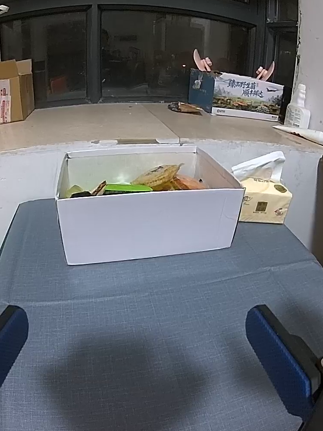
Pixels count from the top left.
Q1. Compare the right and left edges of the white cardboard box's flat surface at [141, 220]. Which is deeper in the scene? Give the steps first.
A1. Normal (right, down, forward): x=0.25, y=0.55, z=-0.80
Result: Right.

